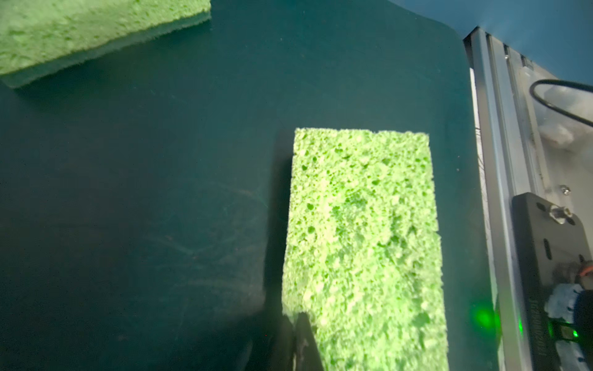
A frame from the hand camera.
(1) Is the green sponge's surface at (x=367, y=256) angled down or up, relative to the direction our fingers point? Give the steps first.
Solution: Normal (right, down, forward): [0.04, -0.38, -0.92]
Fingers: [-0.03, -0.37, 0.93]
Result: Up.
